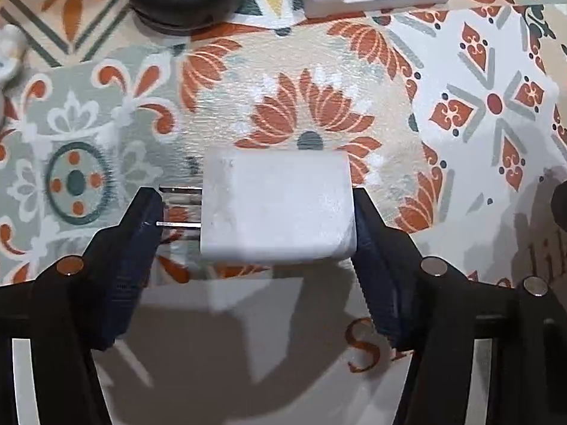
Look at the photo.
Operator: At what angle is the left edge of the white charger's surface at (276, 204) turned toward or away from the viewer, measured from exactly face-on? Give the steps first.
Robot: Normal (right, down, forward): (0.14, -0.09, -0.99)
Result: 7° toward the viewer
